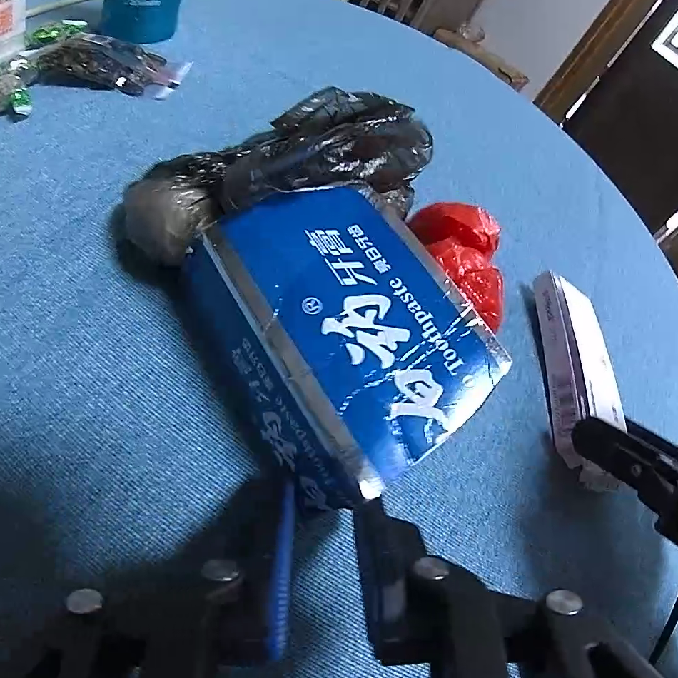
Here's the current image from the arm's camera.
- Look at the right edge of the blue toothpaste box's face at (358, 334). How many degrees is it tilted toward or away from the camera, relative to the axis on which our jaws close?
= 5° away from the camera
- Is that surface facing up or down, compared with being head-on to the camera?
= up
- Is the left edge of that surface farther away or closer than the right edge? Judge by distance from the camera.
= closer
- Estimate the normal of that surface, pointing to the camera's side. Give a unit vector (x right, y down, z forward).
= (0.15, -0.42, -0.90)
